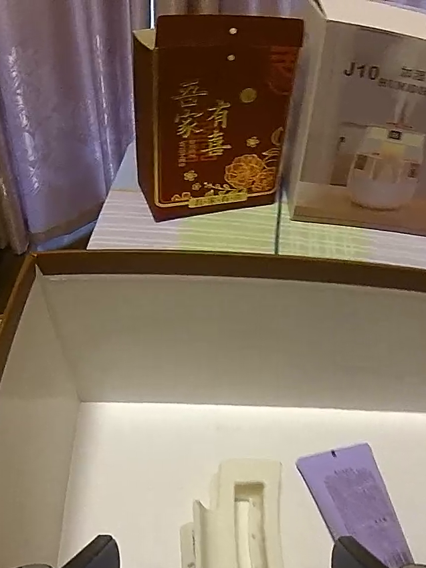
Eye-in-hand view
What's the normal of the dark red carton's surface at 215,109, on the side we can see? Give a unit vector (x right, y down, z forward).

(0.25, 0.66, -0.71)

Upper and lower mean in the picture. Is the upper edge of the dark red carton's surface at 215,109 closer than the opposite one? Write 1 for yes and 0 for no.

1

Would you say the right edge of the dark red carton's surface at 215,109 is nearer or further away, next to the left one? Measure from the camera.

further away

